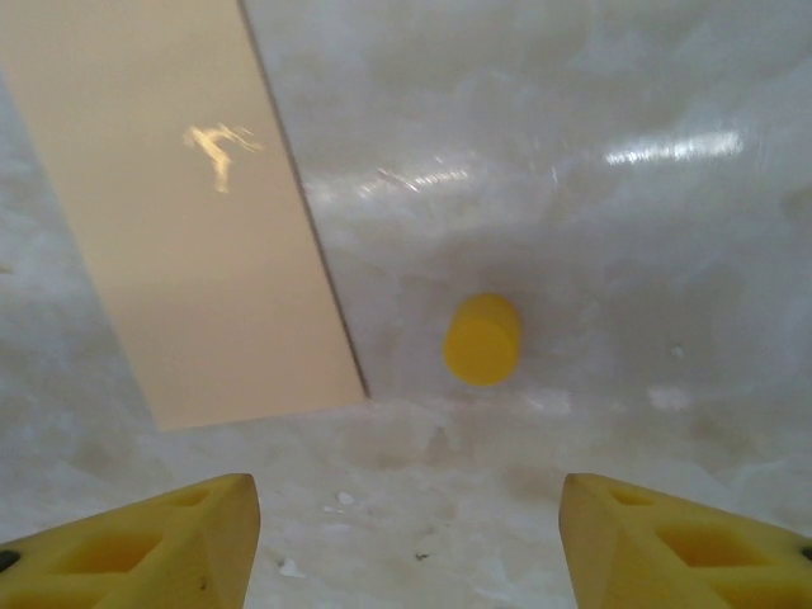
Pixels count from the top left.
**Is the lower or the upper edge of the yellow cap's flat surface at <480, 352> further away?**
Lower

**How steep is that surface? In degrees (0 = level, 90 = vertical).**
1 degree

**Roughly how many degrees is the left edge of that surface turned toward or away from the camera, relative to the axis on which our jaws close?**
14 degrees away

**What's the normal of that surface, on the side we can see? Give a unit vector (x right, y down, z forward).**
(-0.24, 0.27, -0.93)

